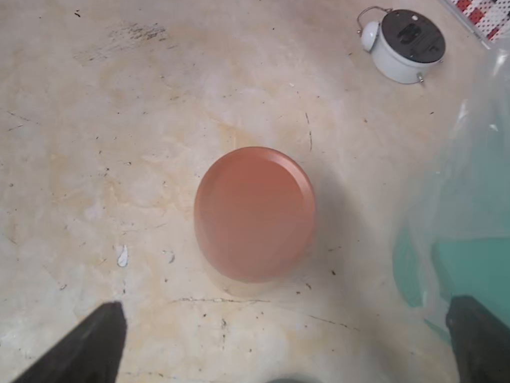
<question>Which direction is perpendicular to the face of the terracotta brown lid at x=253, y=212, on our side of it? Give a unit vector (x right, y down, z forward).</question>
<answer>(0.10, -0.30, -0.95)</answer>
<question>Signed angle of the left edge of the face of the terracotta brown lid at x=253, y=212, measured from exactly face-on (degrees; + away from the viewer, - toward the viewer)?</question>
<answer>-6</answer>
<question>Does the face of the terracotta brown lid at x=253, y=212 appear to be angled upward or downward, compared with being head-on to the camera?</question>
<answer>Upward</answer>
